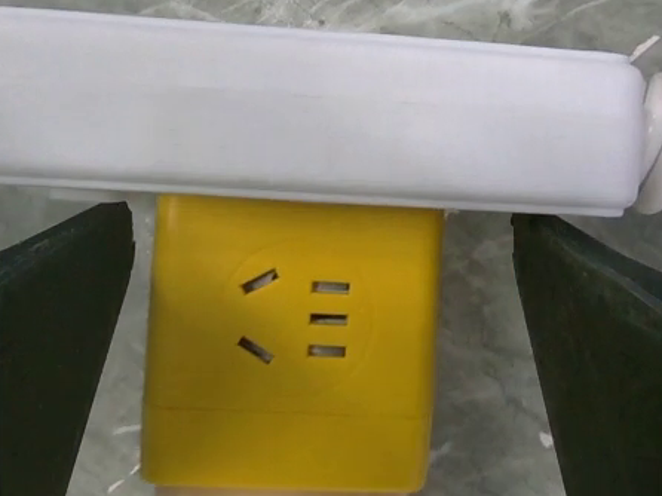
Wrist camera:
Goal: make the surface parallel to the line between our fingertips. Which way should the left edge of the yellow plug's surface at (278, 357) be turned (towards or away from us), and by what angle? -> turn it 4° away from us
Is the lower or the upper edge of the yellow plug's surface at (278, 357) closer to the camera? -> upper
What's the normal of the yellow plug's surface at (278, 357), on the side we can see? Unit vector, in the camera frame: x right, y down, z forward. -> x=0.04, y=0.19, z=-0.98
